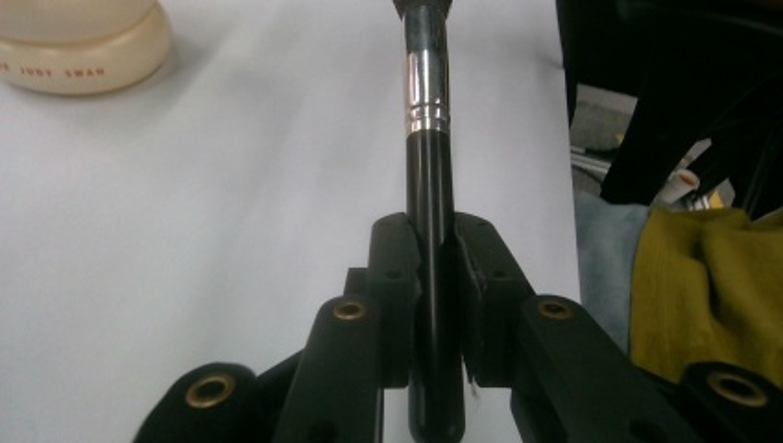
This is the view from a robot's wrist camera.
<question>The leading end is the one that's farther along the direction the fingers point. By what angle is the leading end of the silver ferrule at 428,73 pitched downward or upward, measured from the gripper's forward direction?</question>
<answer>Upward by 52 degrees.</answer>
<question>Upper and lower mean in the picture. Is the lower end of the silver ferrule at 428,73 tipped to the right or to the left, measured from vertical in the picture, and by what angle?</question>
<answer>To the right by 2 degrees.</answer>
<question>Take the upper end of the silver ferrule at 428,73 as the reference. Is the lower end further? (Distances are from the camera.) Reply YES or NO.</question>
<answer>NO</answer>
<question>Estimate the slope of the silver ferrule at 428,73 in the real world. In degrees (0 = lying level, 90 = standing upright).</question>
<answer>16 degrees.</answer>
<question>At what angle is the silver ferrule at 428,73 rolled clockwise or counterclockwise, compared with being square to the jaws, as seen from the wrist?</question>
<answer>0 degrees.</answer>
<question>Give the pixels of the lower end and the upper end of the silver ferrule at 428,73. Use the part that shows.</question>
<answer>430,133 and 425,6</answer>
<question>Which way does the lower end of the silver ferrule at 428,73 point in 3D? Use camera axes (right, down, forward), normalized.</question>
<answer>x=0.00, y=0.94, z=-0.34</answer>
